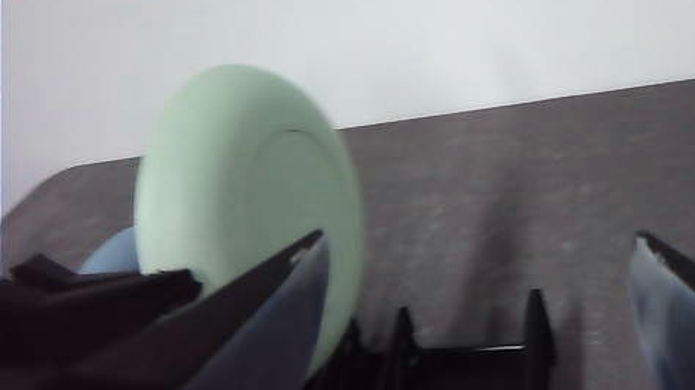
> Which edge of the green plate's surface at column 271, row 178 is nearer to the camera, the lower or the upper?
lower
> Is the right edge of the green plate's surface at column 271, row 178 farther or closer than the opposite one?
farther
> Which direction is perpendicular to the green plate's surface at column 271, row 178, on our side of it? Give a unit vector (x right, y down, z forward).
[0.86, -0.13, -0.49]
